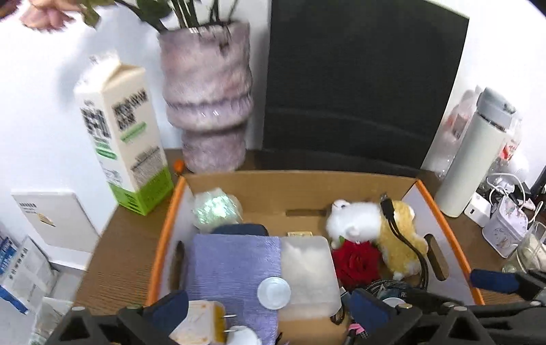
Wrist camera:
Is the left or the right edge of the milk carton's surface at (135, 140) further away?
The right edge
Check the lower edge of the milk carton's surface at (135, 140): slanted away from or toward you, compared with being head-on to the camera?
Away from me
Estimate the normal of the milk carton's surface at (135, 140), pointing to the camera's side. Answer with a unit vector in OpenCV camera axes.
x=0.91, y=0.28, z=-0.31
